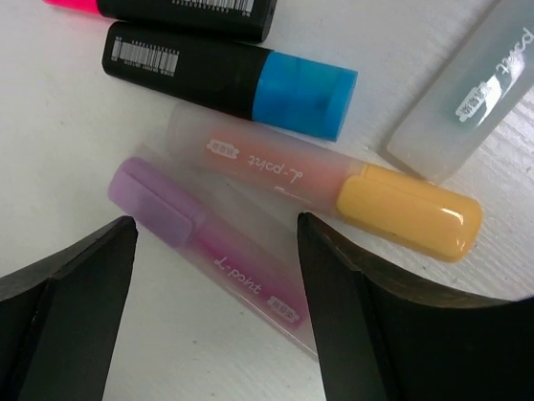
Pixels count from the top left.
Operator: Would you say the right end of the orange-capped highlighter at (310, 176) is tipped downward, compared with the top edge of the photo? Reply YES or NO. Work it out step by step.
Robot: Ends: right (474, 239); left (169, 123)
Result: YES
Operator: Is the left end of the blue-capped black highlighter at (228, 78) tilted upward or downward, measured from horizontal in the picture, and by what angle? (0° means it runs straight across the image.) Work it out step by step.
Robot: Ends: left (104, 45); right (346, 109)
Result: 15° up
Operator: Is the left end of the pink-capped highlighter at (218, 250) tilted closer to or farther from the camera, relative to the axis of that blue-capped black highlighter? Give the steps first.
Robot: Ends: left (116, 170); right (327, 334)
Axis, right to left (right, down, forward): [-0.80, -0.60, 0.02]
Other ends: left (104, 45); right (346, 109)
Other axis, right to left: [-0.92, -0.34, 0.20]
Result: closer
